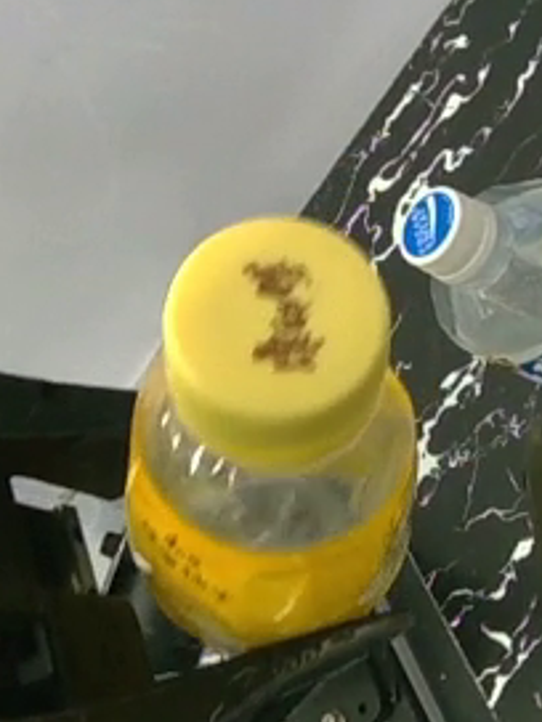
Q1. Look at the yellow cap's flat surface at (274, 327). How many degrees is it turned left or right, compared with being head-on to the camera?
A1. 5° left

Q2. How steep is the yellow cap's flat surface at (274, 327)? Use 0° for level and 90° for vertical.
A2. 47°

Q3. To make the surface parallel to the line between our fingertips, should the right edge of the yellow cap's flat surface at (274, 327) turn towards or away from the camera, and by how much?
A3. turn it 6° away from the camera

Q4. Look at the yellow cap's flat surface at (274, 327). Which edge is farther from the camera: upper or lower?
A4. upper

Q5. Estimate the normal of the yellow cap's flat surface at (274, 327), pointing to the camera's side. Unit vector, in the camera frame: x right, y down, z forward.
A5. x=-0.09, y=-0.25, z=-0.96

